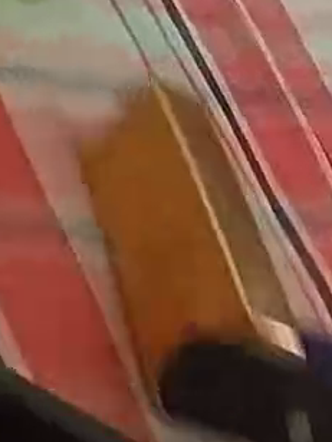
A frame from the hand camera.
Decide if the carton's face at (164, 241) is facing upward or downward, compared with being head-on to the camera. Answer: up
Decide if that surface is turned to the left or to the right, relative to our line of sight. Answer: left
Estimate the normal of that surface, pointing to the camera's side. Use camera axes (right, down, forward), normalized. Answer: [-0.61, -0.34, -0.72]
